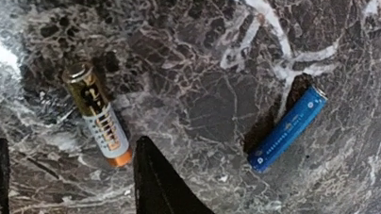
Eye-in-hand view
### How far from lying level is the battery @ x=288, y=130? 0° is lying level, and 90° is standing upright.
0°

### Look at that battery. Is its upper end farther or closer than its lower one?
Closer

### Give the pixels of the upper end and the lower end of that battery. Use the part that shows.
x=321, y=91 and x=252, y=167

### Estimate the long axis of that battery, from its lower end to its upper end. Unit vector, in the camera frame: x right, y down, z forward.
[0.59, -0.71, -0.37]

